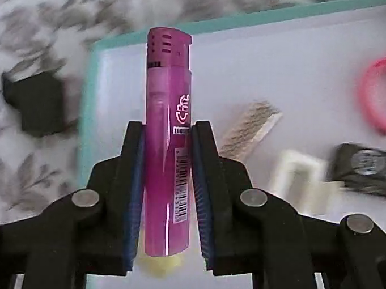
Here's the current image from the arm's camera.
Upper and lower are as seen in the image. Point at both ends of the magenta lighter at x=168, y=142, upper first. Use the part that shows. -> x=171, y=27 and x=165, y=256
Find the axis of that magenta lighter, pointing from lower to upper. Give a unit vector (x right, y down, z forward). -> x=0.02, y=-0.99, z=-0.13
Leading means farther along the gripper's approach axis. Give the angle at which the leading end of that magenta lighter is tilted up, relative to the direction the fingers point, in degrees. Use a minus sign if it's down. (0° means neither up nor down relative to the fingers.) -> 65
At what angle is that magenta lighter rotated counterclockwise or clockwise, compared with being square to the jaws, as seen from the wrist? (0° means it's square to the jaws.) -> 1° clockwise
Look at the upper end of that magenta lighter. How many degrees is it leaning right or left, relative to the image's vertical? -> 1° right
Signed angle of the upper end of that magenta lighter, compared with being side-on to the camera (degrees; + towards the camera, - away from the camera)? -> 8
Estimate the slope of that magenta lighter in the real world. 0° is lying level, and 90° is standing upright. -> 23°
